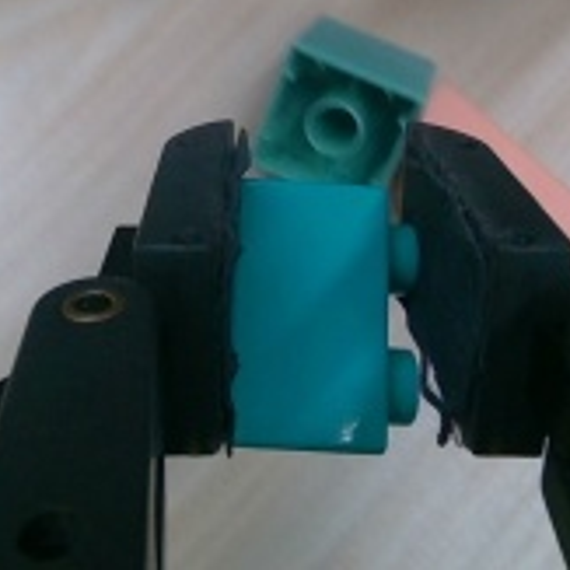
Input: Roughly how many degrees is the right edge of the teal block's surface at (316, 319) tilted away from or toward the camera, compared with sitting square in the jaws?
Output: Toward the camera by 3 deg
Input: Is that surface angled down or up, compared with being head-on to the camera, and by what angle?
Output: Up by 7 deg
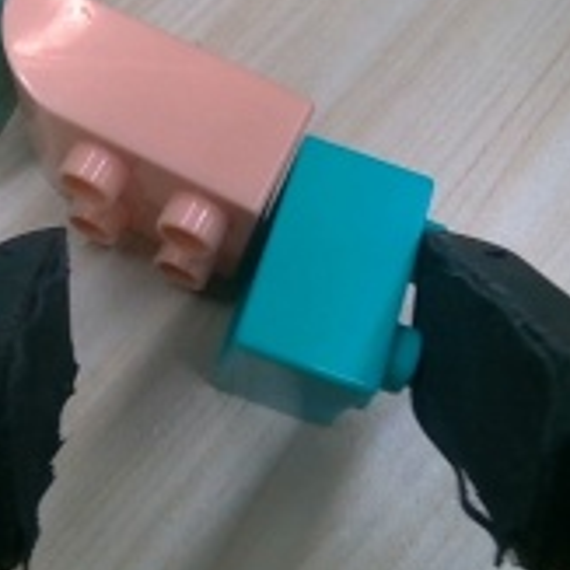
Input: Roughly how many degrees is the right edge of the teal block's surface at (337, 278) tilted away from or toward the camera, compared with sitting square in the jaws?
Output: Away from the camera by 7 deg
